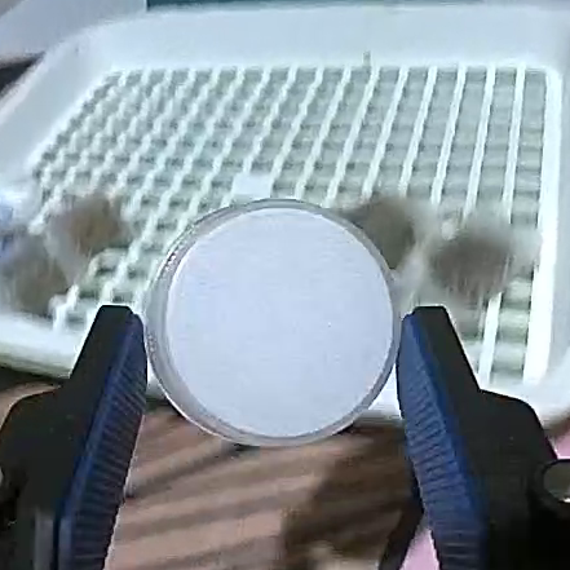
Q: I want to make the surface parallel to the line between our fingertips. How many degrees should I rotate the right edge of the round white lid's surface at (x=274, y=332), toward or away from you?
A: Turn it 3° toward me.
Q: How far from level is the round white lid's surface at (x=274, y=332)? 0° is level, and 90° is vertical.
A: 36°.
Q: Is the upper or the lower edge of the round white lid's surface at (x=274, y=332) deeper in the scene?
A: Upper.
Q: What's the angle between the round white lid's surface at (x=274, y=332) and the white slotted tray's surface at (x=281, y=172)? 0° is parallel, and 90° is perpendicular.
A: 36°.
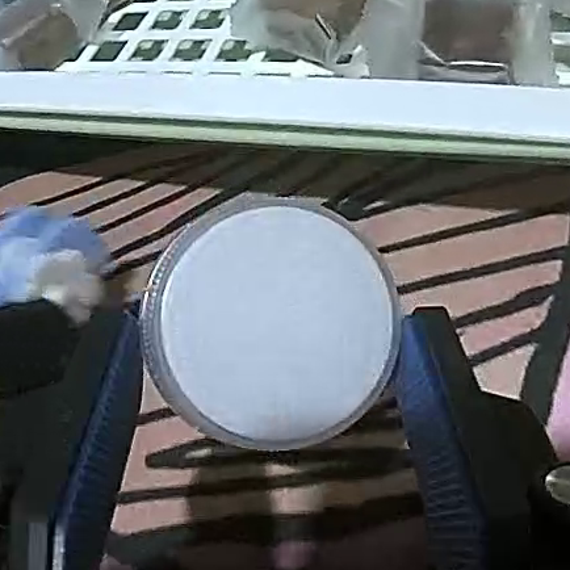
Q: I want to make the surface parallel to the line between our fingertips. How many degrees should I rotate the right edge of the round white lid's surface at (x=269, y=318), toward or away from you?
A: Turn it 4° toward me.
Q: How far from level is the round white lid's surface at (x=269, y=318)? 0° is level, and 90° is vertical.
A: 25°.
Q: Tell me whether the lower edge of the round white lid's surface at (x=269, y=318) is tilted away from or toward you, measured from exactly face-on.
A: Toward.
